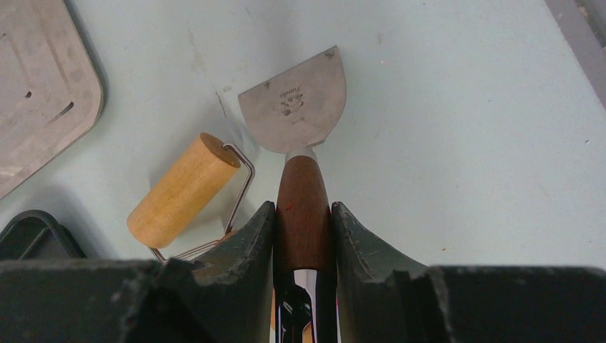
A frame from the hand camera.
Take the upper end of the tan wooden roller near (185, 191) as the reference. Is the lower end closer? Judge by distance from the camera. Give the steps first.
Ends: lower (139, 241); upper (226, 145)
Axis, upper to lower (right, down, forward): [-0.69, 0.71, 0.14]
Result: Nope
